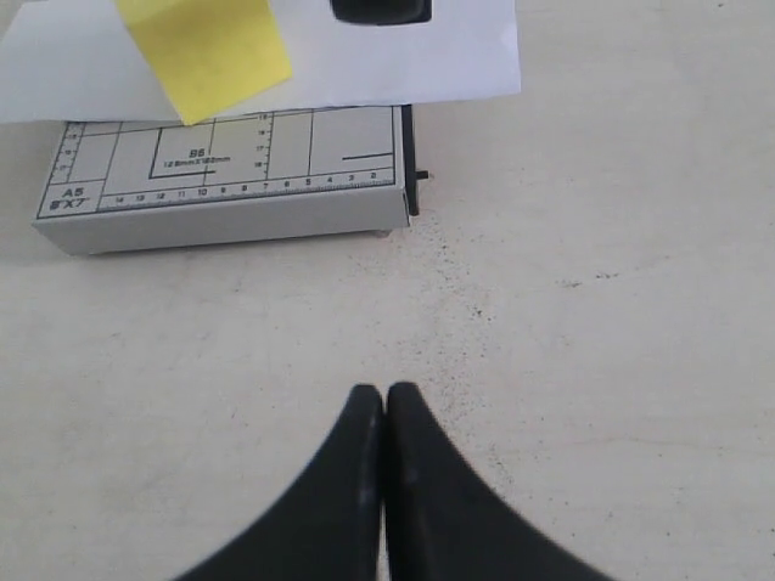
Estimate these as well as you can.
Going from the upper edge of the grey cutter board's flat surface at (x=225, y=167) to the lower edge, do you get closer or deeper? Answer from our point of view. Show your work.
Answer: Normal (right, down, forward): [-0.15, -0.46, -0.88]
Result: closer
